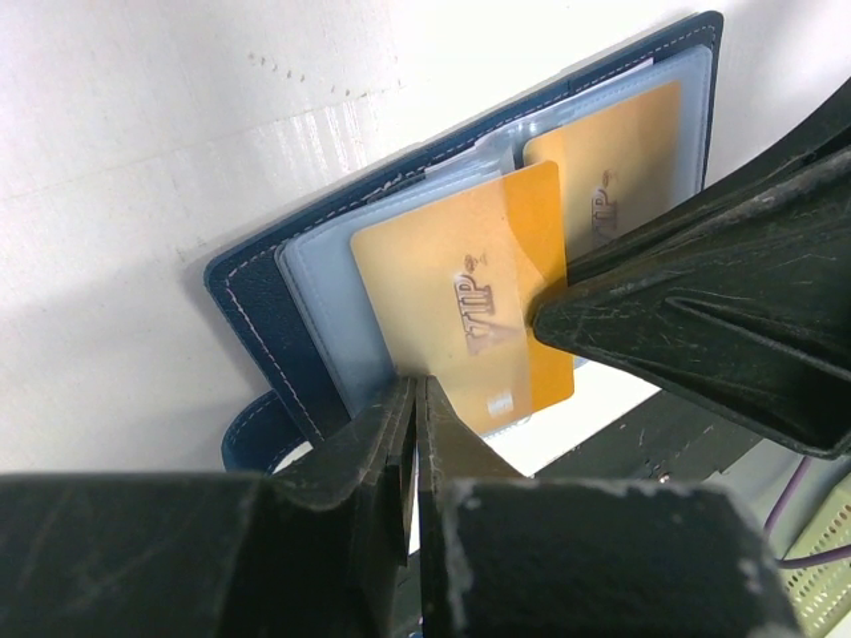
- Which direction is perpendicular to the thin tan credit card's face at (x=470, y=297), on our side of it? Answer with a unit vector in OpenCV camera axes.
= x=0.39, y=0.49, z=-0.78
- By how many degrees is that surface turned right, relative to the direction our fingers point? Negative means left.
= 25
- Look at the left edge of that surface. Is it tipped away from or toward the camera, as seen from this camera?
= Toward.
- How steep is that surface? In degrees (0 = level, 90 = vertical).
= 8 deg.
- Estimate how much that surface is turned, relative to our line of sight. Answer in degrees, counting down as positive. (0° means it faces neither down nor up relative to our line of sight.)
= 31
